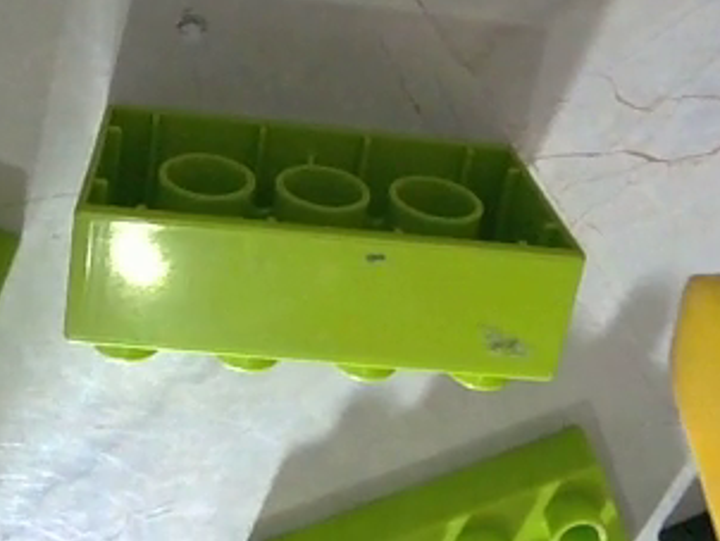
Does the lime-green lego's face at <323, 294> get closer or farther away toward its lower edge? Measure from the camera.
farther away
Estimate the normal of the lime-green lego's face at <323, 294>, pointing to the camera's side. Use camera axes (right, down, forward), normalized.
(0.13, 0.50, -0.86)
